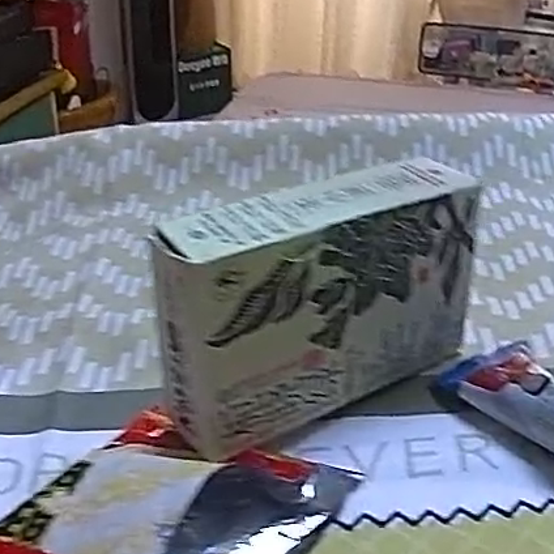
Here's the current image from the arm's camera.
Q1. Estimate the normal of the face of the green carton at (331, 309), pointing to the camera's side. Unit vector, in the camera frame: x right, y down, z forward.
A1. x=0.56, y=0.34, z=-0.75

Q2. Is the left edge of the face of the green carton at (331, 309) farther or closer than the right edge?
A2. closer

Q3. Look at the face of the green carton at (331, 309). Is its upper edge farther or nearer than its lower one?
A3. nearer

